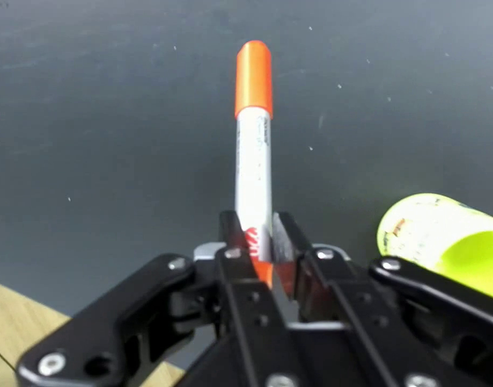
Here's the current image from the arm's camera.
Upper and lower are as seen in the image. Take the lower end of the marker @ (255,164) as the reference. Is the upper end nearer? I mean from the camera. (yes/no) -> no
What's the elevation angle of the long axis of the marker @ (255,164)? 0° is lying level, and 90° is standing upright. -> 38 degrees
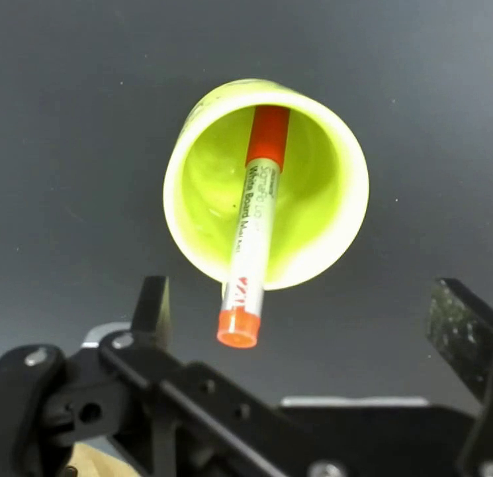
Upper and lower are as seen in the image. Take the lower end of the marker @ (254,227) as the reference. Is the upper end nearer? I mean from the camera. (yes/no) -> no
